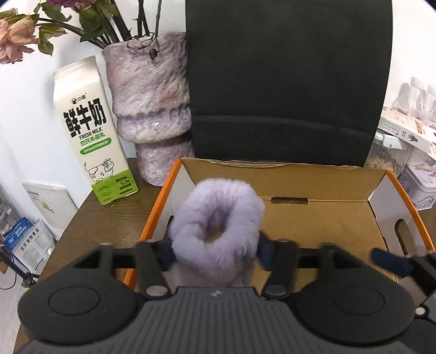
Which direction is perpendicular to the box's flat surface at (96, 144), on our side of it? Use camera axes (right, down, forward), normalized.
[0.49, 0.51, -0.71]
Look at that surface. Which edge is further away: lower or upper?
lower
